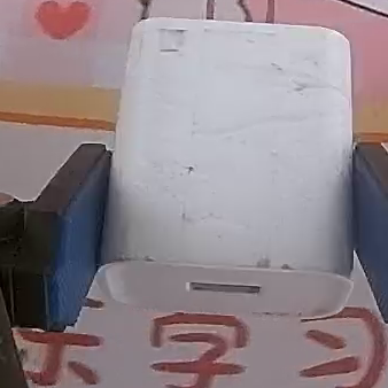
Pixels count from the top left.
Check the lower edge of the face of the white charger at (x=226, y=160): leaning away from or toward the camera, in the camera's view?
toward the camera

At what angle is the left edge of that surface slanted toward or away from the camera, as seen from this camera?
2° toward the camera

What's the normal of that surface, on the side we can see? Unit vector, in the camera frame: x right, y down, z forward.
x=0.00, y=-0.38, z=-0.93

